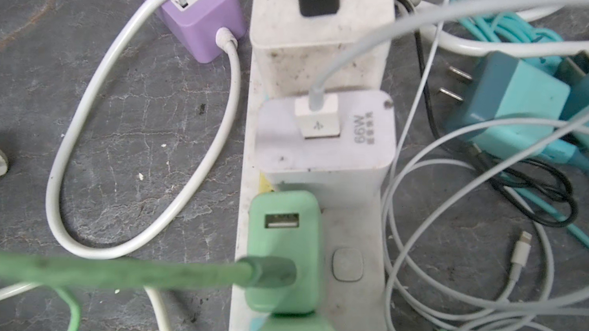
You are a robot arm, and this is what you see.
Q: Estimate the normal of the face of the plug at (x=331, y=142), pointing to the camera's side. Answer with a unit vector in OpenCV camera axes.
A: (-0.17, -0.38, -0.91)
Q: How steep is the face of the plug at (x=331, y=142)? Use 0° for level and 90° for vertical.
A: 4°
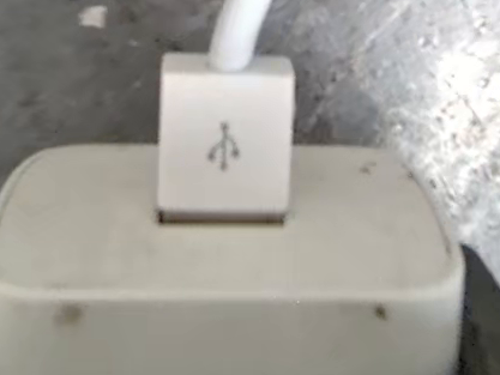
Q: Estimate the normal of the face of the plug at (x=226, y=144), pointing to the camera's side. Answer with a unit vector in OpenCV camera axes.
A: (0.07, 0.44, -0.89)
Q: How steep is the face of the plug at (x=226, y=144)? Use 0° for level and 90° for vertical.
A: 3°
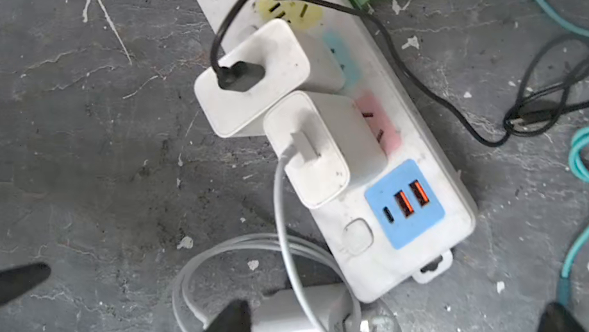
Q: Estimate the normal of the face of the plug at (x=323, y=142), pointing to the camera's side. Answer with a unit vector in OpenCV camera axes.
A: (-0.45, 0.10, -0.89)
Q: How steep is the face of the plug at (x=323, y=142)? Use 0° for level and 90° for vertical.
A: 2°
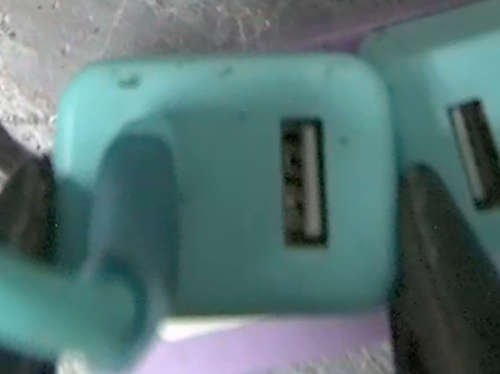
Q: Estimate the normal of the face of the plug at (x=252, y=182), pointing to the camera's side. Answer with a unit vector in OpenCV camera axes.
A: (0.06, 0.20, -0.98)
